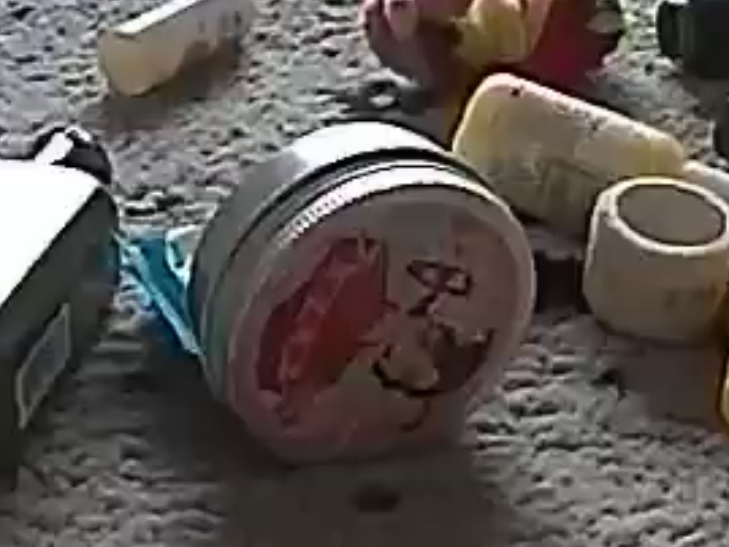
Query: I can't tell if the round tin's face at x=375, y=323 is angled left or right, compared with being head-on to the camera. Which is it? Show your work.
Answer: Normal (right, down, forward): [0.43, 0.49, -0.76]
Result: Right
